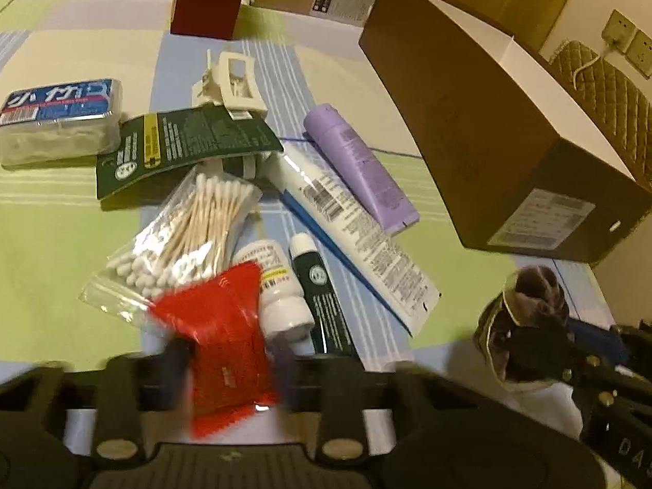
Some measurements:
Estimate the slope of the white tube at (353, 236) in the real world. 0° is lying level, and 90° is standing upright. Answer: 7 deg
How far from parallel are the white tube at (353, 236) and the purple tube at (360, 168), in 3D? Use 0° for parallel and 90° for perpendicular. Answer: 14 deg
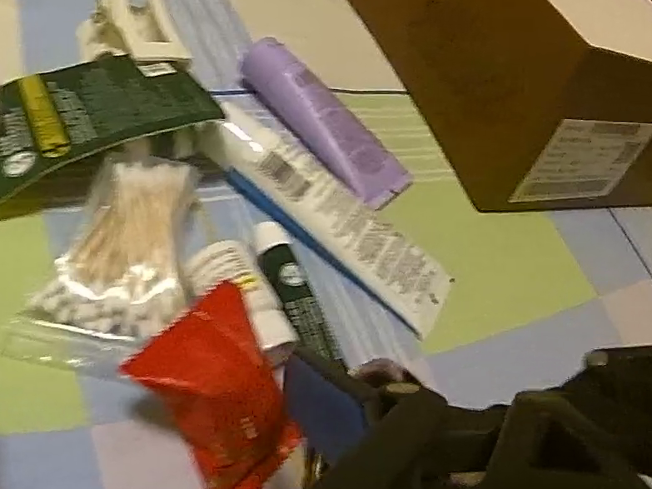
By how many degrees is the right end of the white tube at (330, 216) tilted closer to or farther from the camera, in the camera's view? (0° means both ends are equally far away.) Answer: Farther by 4 deg
